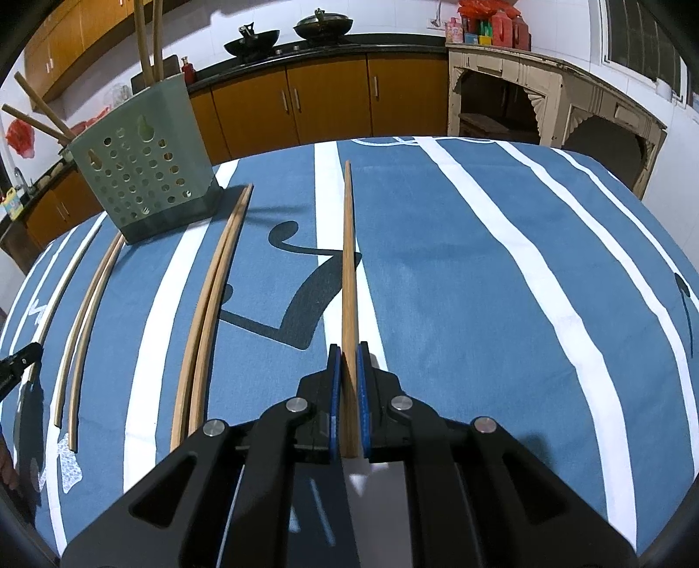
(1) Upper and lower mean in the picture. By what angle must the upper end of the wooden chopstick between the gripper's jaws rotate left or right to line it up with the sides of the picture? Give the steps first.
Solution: Ends: upper [348, 160]; lower [349, 457]
Result: 0 deg
